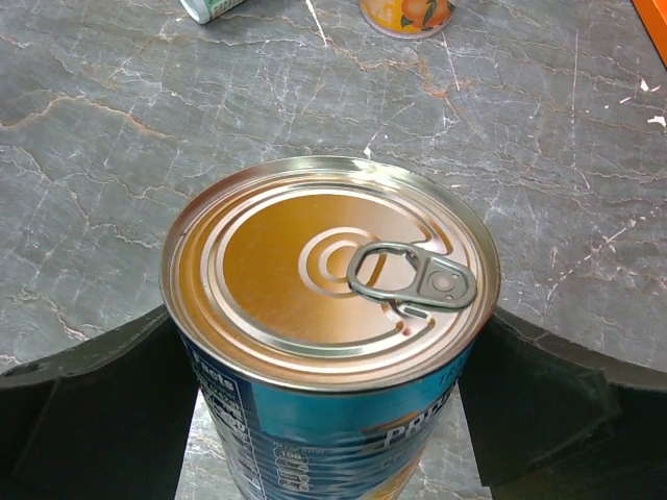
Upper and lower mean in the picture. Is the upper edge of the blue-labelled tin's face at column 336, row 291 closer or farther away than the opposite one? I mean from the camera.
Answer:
farther away
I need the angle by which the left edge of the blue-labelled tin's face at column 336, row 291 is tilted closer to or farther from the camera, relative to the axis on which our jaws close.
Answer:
closer to the camera by 2 degrees
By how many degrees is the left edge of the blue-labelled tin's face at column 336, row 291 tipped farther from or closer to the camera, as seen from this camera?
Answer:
closer to the camera by 3 degrees
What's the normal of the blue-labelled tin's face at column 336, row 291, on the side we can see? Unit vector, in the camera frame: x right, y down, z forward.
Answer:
[0.03, -0.60, -0.80]
